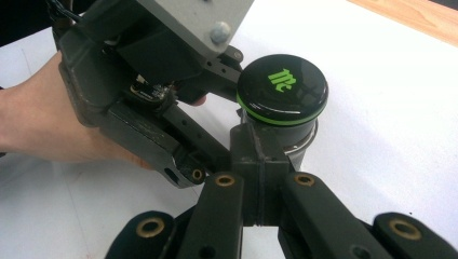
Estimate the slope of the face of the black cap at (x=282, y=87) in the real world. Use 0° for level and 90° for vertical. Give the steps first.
Normal (right, down, forward): x=-0.14, y=-0.51, z=-0.85
Up: x=-0.11, y=-0.53, z=-0.84
Result: 2 degrees

